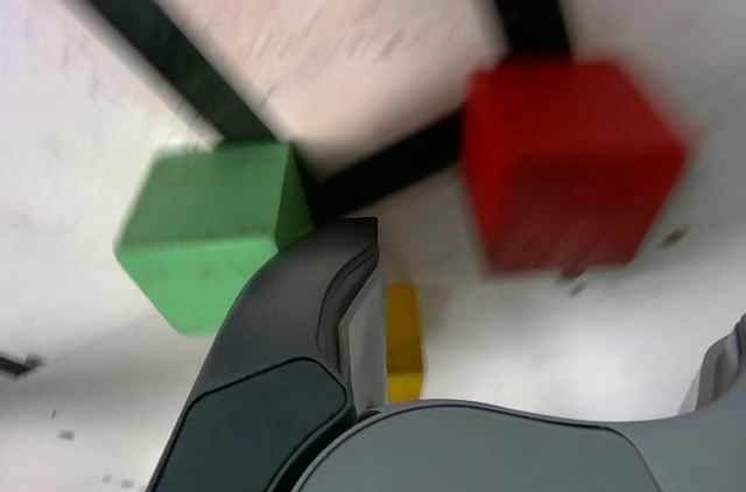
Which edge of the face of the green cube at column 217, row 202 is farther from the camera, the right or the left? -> the left edge
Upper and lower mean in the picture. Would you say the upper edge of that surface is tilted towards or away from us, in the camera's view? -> away from us
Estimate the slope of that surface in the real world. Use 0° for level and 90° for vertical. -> 89°
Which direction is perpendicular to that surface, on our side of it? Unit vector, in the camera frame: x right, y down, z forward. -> [-0.10, -0.66, -0.75]
